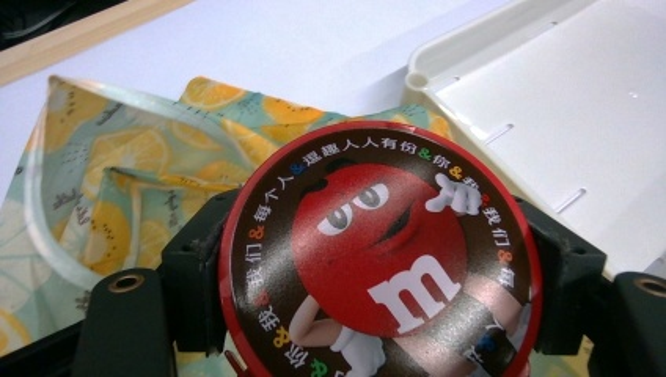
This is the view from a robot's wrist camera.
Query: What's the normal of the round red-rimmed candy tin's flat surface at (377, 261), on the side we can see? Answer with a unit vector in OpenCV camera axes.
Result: (0.04, -0.36, -0.93)
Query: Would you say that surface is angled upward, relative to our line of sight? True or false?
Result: True
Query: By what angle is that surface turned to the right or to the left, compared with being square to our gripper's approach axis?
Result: Right by 3 deg
